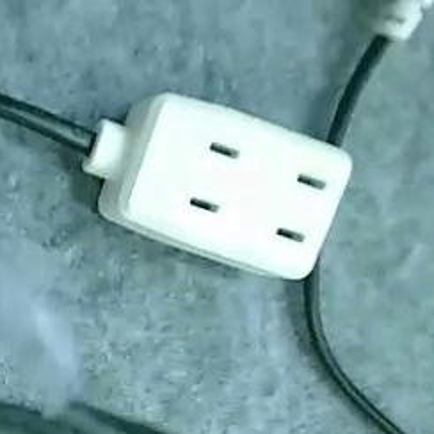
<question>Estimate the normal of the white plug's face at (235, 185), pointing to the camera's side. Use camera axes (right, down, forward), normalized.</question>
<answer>(0.40, 0.06, -0.91)</answer>
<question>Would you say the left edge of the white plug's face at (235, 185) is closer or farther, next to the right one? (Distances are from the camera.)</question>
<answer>closer</answer>
